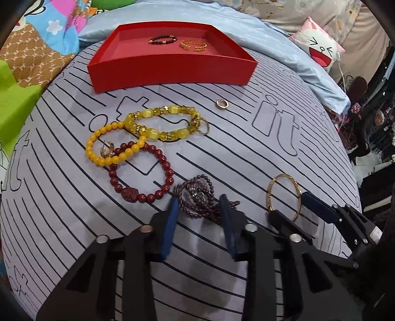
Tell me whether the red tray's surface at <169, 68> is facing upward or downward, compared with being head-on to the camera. Down
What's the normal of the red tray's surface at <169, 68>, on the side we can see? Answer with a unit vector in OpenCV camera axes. (0.23, 0.90, -0.36)
